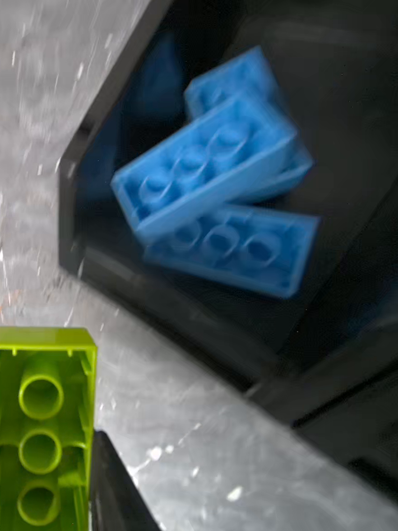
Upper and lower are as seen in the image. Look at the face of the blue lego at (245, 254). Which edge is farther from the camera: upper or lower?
Upper.

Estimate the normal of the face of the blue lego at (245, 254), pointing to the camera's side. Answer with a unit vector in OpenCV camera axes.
[-0.01, -0.20, -0.98]

